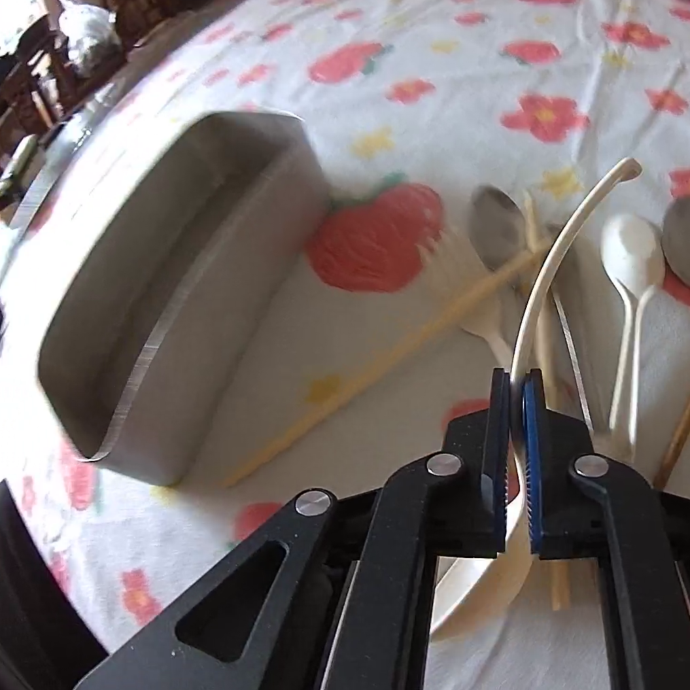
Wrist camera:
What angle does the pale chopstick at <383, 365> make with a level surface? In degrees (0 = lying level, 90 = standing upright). 0°
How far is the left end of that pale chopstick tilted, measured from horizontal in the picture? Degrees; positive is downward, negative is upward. 37
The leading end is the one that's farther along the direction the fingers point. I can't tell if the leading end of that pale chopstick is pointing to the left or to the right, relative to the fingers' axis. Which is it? right
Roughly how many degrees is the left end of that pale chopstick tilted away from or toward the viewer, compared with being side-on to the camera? 1° away
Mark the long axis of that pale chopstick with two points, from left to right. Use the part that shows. <224, 486> and <548, 242>
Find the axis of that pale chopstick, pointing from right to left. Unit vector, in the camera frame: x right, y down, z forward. (-0.81, 0.59, 0.06)
